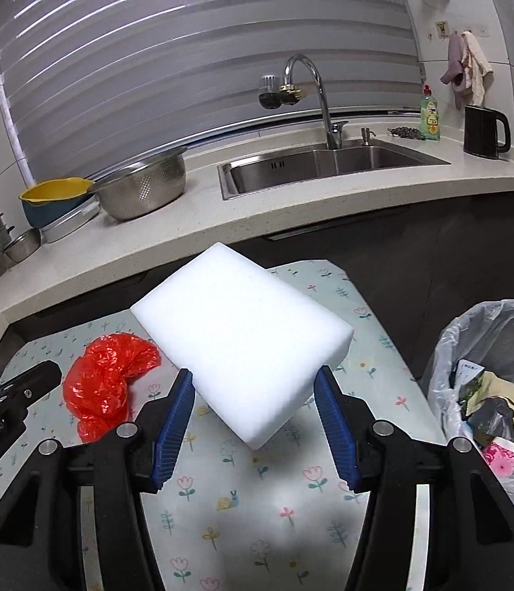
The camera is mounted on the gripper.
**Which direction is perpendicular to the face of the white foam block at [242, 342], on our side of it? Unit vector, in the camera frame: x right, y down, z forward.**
(-0.14, -0.59, -0.80)

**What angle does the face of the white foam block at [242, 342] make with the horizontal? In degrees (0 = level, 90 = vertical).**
16°

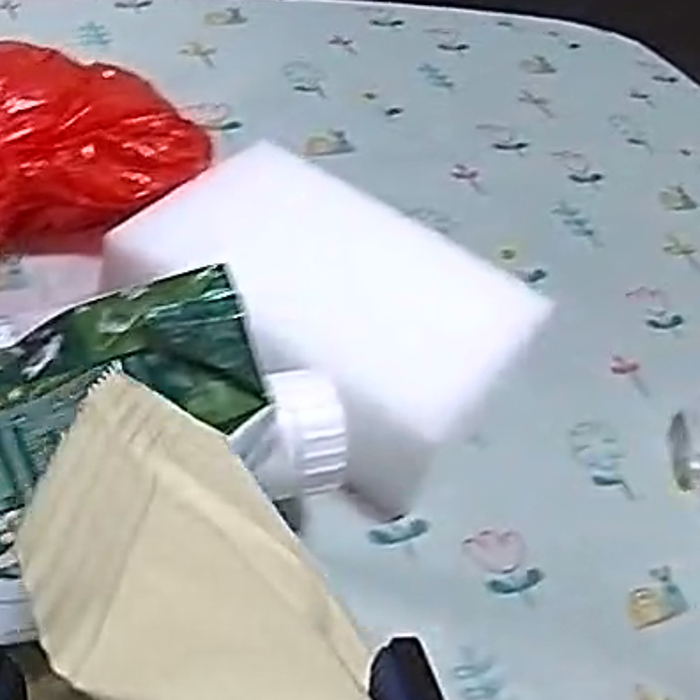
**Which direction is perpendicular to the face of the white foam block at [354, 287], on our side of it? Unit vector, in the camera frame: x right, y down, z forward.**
(0.23, -0.70, -0.67)

